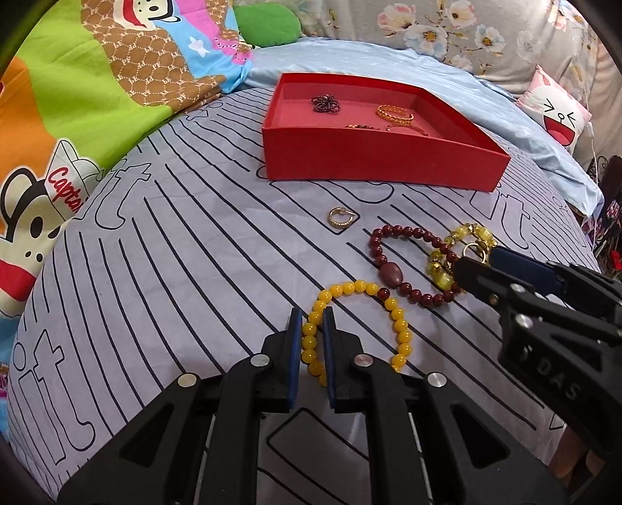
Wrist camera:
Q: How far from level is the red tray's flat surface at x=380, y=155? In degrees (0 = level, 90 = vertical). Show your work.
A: Normal (right, down, forward): [0.05, 0.83, -0.56]
Up: [0.03, -0.58, -0.81]
Result: 89 degrees.
